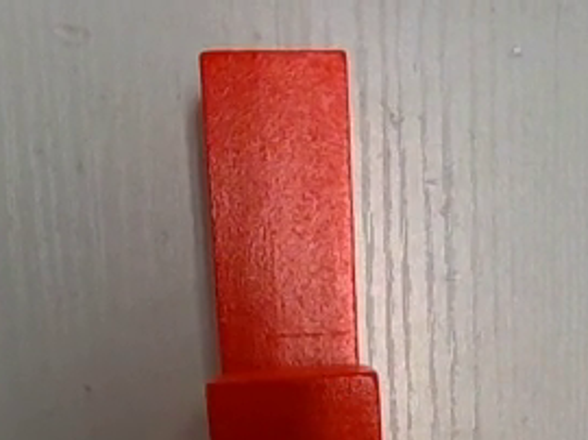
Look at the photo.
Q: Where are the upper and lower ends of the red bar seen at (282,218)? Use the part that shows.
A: (276,50) and (287,369)
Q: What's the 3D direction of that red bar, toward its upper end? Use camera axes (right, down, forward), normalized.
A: [-0.02, -0.99, 0.14]
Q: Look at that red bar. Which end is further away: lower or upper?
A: The upper end
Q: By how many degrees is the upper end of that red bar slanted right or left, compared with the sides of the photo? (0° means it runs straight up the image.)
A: Left by 2°
